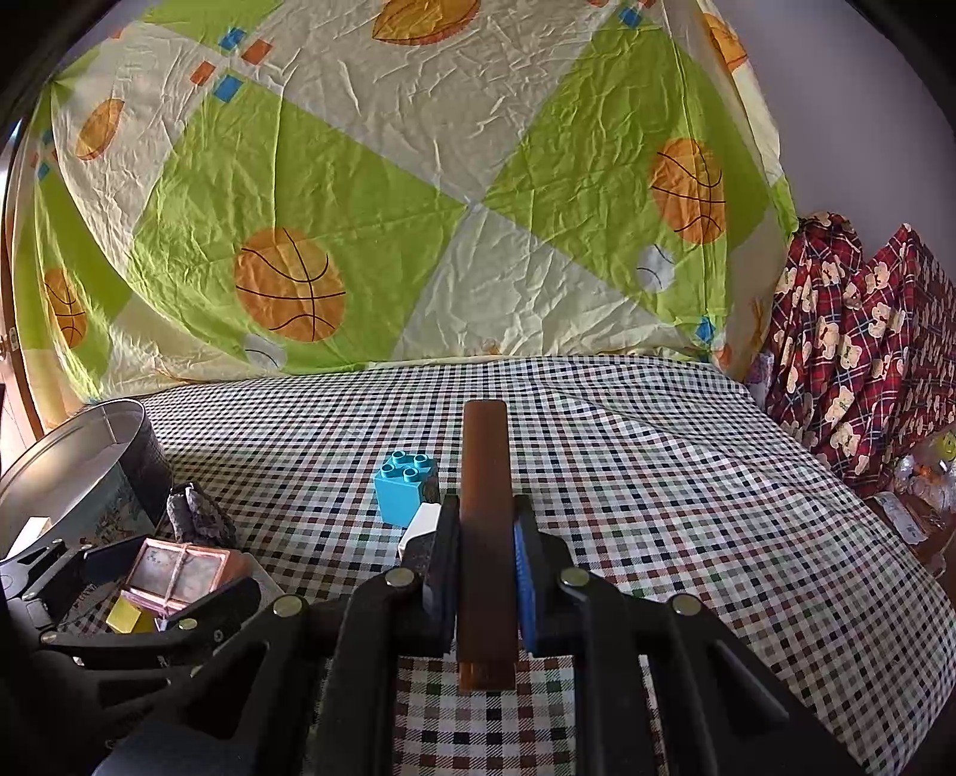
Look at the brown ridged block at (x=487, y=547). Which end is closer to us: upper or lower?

lower

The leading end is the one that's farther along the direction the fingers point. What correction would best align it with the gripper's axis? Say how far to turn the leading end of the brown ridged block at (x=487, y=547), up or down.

turn it 31 degrees down

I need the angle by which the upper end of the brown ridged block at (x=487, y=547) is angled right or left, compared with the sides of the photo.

1 degree left

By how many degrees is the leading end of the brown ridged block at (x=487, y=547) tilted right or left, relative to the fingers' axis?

0 degrees

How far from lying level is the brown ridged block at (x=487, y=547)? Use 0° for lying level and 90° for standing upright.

19 degrees

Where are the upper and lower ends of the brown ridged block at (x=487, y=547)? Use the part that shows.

(x=485, y=400) and (x=489, y=691)

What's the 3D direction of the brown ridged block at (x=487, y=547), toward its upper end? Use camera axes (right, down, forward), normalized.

[0.00, -0.68, 0.74]

